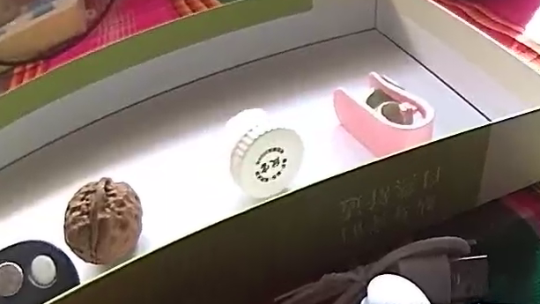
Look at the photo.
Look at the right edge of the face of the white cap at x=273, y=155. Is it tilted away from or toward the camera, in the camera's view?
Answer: Away
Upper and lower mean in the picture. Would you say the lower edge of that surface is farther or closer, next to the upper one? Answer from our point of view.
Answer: Farther
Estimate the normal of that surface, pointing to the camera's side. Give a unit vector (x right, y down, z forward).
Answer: [0.51, 0.38, -0.77]
